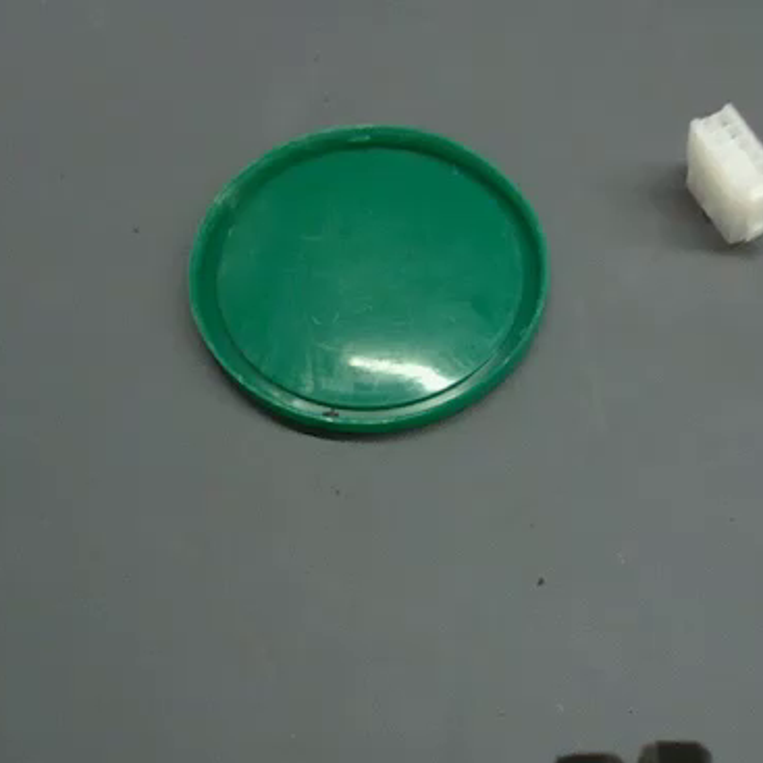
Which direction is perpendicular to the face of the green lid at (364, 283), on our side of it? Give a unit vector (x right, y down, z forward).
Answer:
x=-0.10, y=-0.48, z=-0.87
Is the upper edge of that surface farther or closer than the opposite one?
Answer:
farther
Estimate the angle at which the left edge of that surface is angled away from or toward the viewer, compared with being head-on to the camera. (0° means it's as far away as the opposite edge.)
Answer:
away by 7 deg
